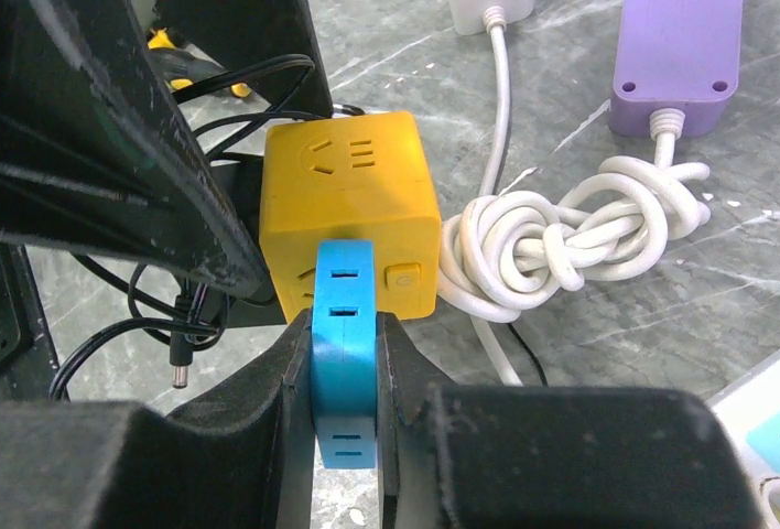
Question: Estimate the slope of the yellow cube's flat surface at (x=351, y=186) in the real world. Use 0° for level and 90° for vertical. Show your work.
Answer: Normal (right, down, forward): (-0.02, -0.60, -0.80)
Up: (-0.30, -0.32, -0.90)
Result: 23°.

